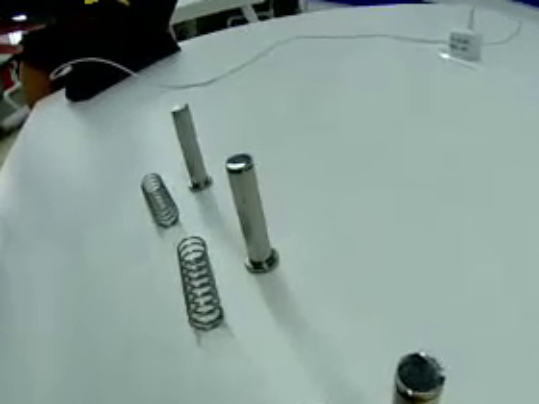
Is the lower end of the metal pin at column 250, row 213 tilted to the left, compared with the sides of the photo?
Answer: nope
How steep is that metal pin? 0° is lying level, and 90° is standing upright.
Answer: 89°
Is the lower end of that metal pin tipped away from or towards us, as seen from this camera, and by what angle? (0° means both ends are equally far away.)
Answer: away from us by 36°
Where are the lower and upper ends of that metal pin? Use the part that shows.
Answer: column 264, row 272 and column 237, row 154
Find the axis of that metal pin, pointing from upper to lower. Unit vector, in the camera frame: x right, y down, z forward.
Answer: (0.16, 0.81, 0.56)
